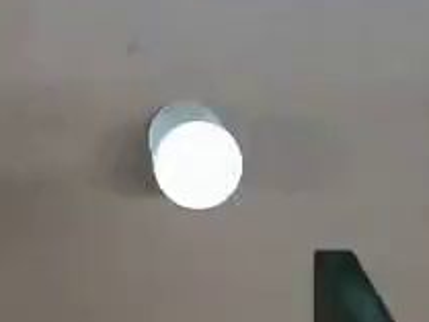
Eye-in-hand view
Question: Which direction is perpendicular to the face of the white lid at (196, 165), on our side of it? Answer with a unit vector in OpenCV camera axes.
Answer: (0.09, 0.18, -0.98)

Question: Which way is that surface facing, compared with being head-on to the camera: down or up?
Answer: down

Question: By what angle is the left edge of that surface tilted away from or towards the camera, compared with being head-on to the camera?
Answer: 4 degrees towards the camera

